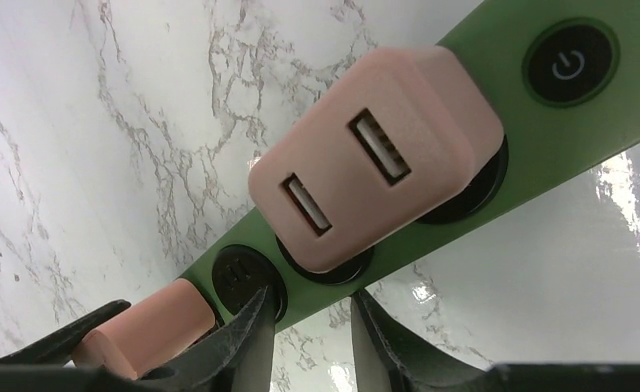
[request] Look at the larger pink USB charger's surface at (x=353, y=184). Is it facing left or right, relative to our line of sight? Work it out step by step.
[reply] Normal (right, down, forward): (-0.48, 0.26, -0.84)
Result: Left.
